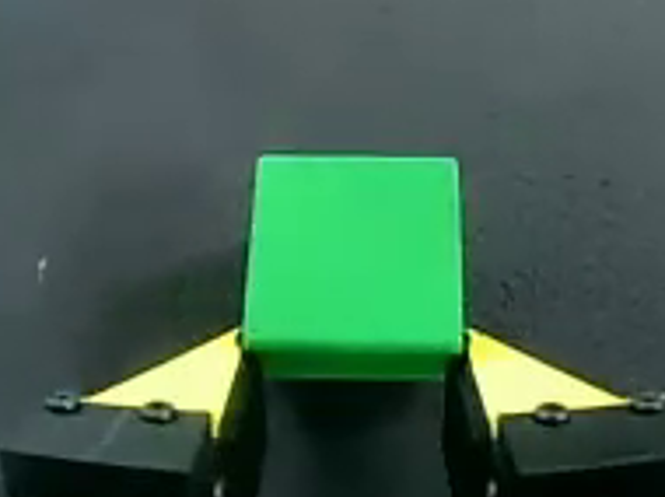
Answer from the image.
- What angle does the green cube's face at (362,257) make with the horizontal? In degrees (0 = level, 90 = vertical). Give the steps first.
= Normal (right, down, forward): (-0.07, -0.31, -0.95)
Up: (0.02, -0.26, -0.97)
Result: 6 deg
